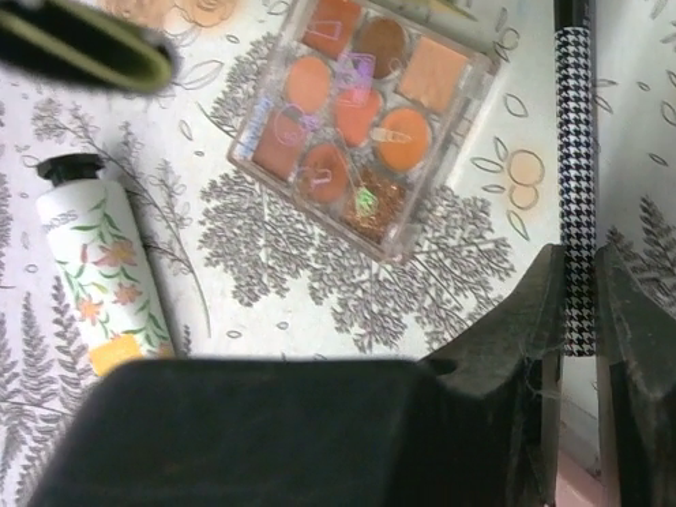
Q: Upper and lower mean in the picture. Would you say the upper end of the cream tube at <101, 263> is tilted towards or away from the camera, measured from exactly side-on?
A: Away from the camera.
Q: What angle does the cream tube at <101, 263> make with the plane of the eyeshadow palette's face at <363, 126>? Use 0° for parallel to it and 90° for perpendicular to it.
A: 7 degrees.
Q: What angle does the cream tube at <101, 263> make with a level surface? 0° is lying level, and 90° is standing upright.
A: 8 degrees.
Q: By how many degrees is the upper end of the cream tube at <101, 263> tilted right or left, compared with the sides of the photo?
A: Left by 19 degrees.
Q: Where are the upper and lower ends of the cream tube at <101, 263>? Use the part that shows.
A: <65, 155> and <137, 367>
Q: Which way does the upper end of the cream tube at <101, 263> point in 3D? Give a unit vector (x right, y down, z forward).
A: [-0.33, -0.94, 0.09]
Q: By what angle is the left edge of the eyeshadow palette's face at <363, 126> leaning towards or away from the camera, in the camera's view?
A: Away from the camera by 38 degrees.
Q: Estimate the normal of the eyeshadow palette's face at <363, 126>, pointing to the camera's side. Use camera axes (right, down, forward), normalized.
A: [-0.63, 0.01, -0.77]
